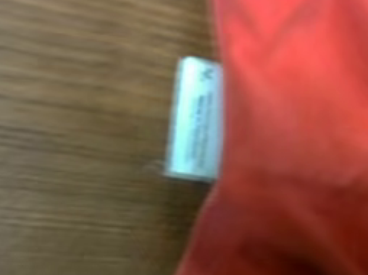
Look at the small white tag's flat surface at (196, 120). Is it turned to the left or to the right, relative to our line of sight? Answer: Right.
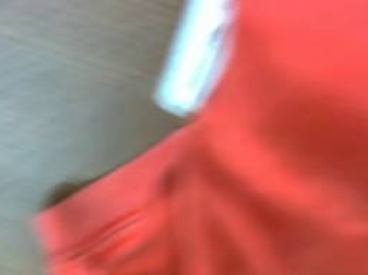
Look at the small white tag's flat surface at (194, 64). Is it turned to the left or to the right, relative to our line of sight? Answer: Left.
